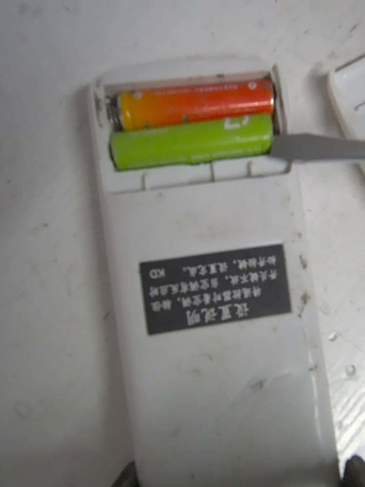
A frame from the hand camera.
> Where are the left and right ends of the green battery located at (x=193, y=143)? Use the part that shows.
(x=110, y=153) and (x=273, y=133)
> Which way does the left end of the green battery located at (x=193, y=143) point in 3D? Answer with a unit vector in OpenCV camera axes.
[-0.99, 0.15, 0.05]
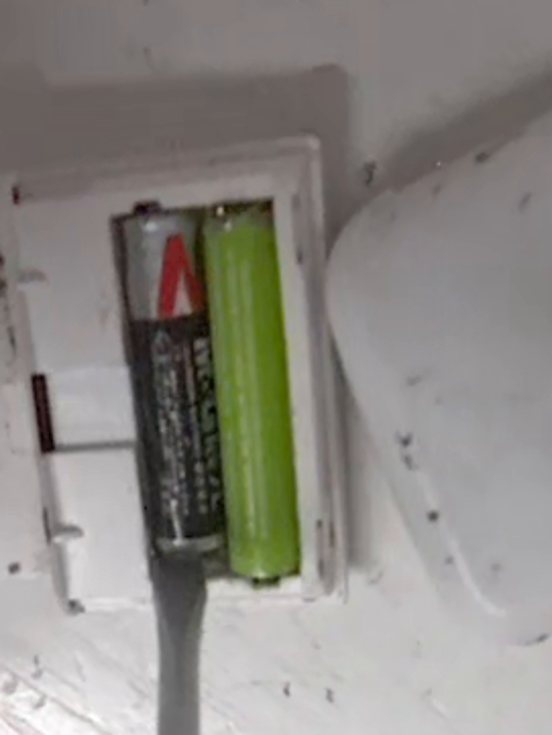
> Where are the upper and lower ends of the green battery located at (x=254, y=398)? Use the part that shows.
(x=242, y=204) and (x=266, y=582)
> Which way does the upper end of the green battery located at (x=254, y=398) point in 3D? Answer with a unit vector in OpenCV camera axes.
[-0.07, -0.99, -0.11]
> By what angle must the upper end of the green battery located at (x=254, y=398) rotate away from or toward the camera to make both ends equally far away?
turn it 7 deg away from the camera
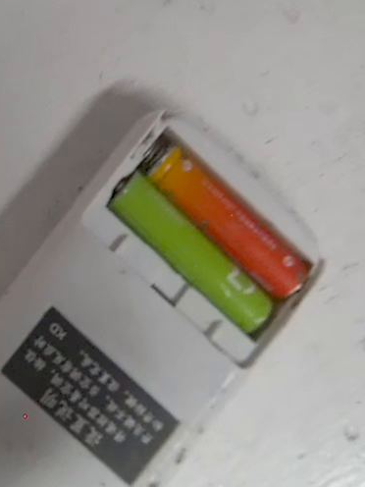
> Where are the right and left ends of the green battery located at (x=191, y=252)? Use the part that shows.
(x=264, y=323) and (x=121, y=184)
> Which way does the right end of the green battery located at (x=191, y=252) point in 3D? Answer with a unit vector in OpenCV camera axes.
[0.72, 0.67, 0.18]
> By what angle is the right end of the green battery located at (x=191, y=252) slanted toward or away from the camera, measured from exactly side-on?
12 deg away
